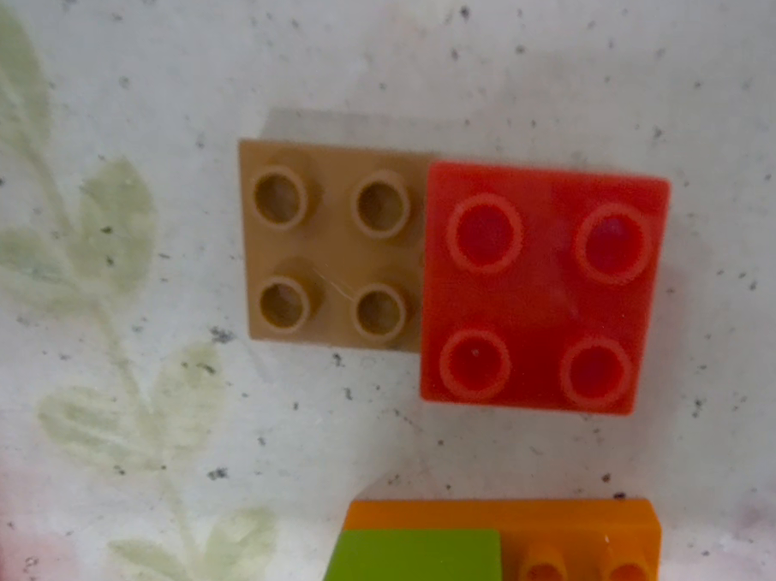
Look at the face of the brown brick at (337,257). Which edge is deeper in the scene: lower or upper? The lower edge
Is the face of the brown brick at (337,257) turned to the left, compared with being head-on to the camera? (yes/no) Yes
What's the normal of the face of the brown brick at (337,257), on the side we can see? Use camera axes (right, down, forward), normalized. x=-0.18, y=0.18, z=-0.97
